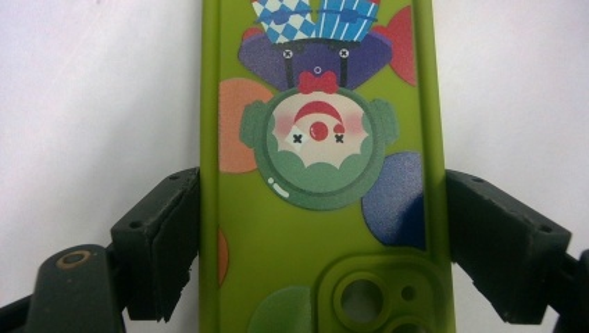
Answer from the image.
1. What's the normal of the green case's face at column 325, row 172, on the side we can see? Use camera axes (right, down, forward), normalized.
(0.01, -0.12, -0.99)
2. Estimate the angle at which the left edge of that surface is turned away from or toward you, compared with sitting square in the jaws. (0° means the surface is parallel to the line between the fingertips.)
0°
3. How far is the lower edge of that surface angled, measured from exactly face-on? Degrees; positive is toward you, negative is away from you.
6
